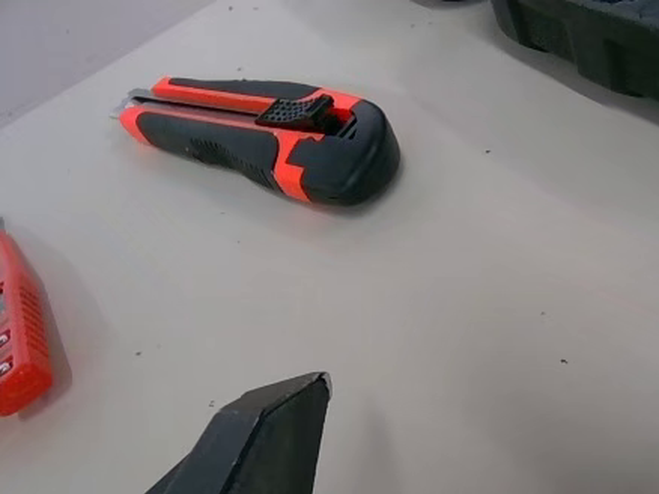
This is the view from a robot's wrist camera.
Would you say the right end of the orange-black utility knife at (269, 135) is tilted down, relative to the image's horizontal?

yes

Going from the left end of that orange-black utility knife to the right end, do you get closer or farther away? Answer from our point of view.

closer

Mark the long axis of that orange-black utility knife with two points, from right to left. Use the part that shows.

(399, 162) and (118, 103)

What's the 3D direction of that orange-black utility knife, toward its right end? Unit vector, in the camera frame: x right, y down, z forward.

[0.66, 0.21, -0.72]

